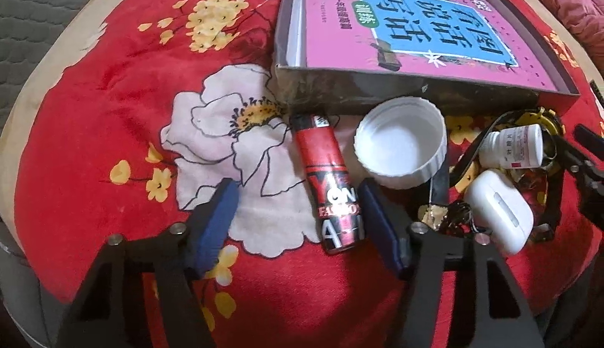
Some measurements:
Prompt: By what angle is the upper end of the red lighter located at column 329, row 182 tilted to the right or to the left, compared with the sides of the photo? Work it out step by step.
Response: Ends: upper column 307, row 113; lower column 349, row 250
Result: 17 degrees left.

